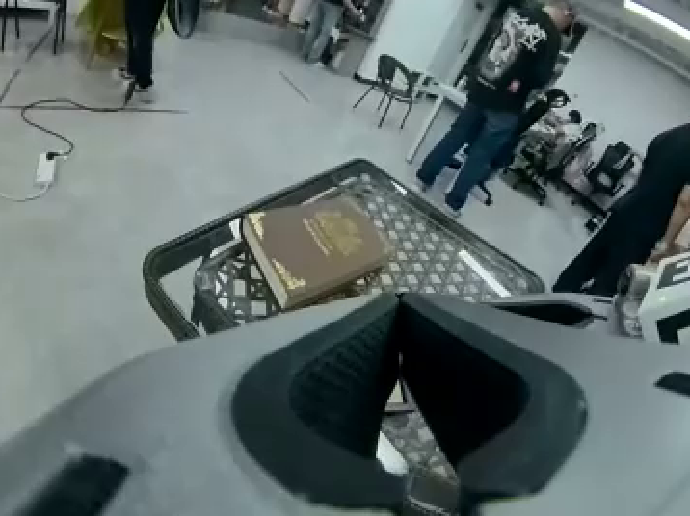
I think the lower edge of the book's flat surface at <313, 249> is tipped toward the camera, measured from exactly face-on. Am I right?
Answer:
yes
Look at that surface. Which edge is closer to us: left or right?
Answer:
left
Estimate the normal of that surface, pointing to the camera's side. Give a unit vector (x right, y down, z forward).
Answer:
x=0.35, y=-0.61, z=-0.71
